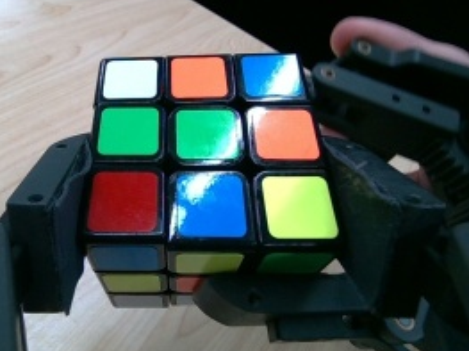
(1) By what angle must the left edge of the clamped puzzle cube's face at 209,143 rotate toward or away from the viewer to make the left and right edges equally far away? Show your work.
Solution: Normal (right, down, forward): x=0.11, y=-0.46, z=-0.88
Result: turn it 4 degrees away from the viewer
